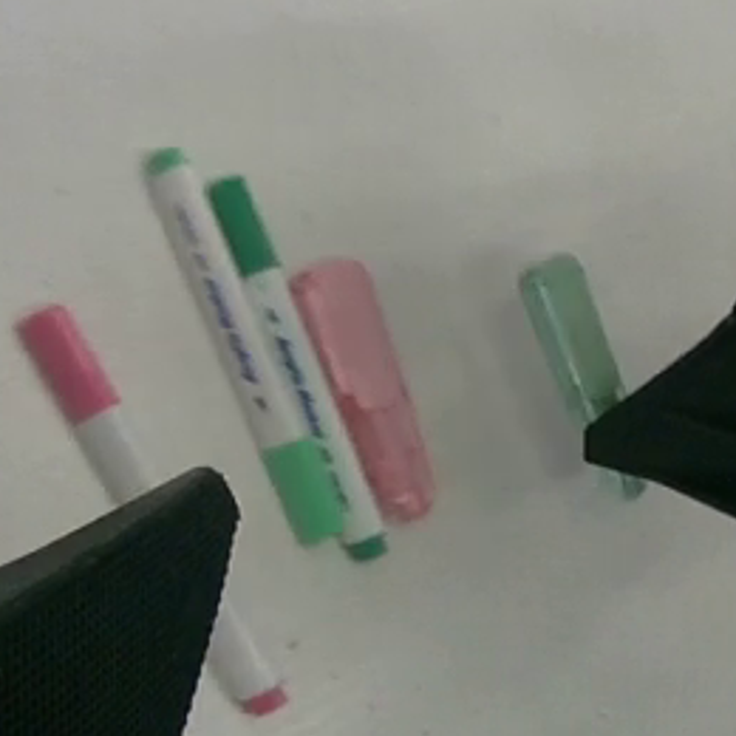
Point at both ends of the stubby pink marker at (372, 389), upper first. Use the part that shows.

(329, 259) and (414, 519)

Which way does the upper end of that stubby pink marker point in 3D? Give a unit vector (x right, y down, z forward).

[-0.30, -0.95, 0.03]

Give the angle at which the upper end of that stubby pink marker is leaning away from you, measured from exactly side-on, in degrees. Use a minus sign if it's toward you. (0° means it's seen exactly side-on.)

1

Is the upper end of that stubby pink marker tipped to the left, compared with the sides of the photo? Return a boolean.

true

